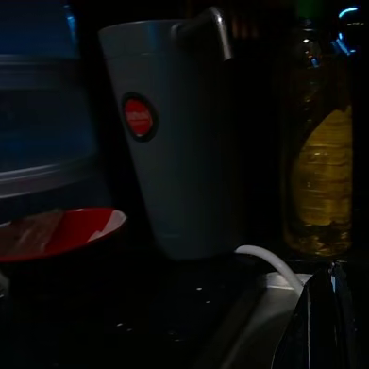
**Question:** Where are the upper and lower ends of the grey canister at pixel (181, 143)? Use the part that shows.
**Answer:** (152, 11) and (206, 256)

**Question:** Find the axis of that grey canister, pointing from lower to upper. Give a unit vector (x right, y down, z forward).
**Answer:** [-0.20, -0.95, -0.25]

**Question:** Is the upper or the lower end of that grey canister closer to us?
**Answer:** The upper end

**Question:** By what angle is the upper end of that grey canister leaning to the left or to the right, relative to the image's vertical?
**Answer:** To the left by 13 deg

